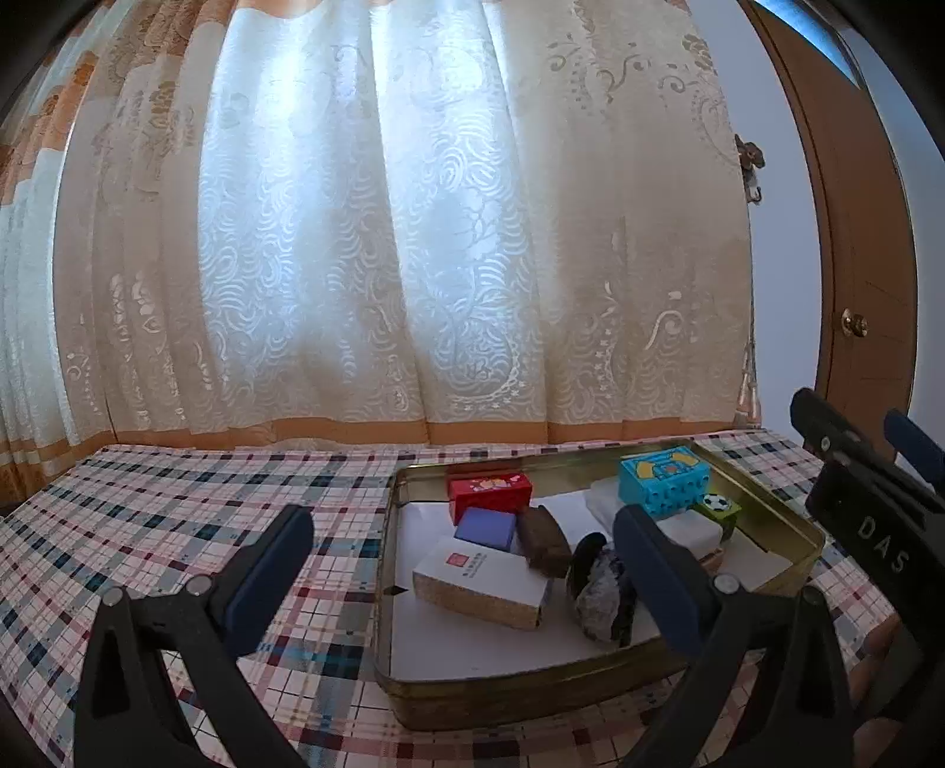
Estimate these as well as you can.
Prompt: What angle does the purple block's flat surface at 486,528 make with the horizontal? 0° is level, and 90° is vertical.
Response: 4 deg

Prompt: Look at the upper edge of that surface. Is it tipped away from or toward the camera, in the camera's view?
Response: away

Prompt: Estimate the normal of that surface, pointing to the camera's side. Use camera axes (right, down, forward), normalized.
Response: [0.04, -0.96, -0.28]

